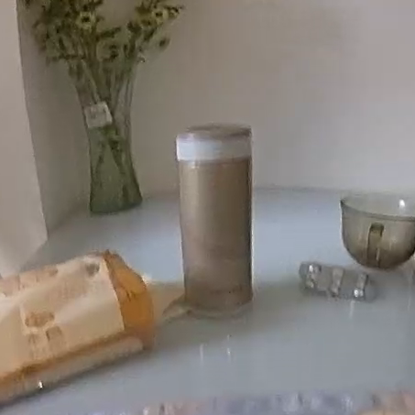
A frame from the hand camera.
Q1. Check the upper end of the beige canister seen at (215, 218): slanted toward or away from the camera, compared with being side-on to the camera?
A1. toward the camera

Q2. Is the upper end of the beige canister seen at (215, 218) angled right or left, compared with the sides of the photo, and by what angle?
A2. left by 2°

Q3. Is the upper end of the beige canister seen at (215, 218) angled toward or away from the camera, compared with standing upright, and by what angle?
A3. 0°

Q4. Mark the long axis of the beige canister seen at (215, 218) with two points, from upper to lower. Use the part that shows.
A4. (212, 125) and (219, 313)

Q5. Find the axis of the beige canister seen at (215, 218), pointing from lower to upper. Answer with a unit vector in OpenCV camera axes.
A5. [-0.06, -0.96, -0.26]

